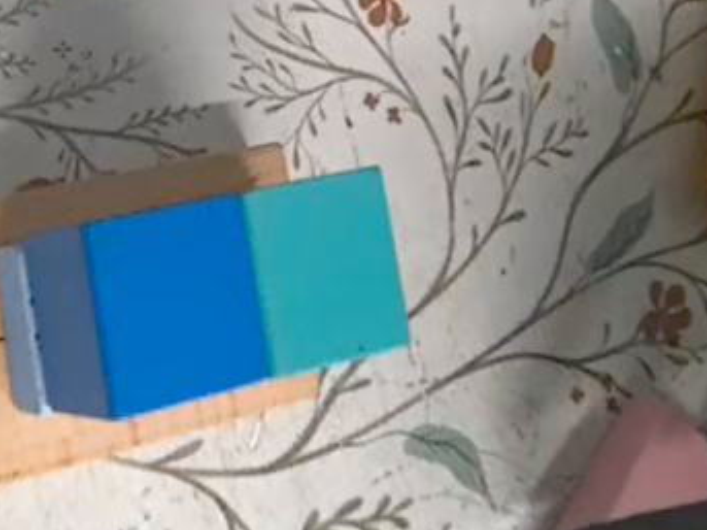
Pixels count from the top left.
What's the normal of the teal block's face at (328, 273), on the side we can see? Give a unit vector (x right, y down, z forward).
(0.53, -0.04, -0.85)

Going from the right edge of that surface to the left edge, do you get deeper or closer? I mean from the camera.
Closer

